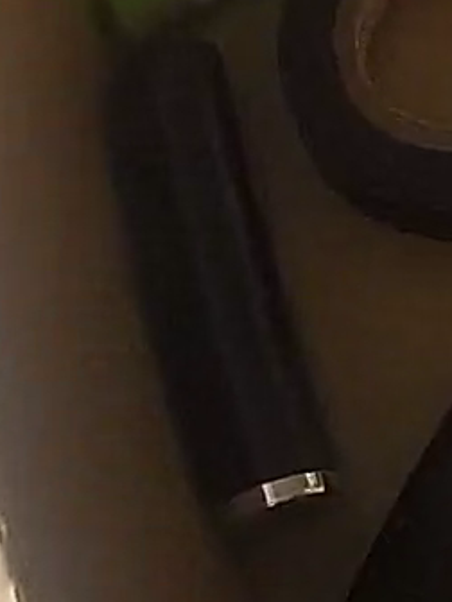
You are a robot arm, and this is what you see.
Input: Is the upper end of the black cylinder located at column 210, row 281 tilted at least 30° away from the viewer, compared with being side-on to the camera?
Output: no
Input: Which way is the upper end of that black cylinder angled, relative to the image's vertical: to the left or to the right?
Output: left
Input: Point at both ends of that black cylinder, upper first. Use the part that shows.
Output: column 159, row 38 and column 281, row 520
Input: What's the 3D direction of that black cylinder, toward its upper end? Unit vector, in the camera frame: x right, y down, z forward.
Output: (-0.26, -0.91, 0.33)
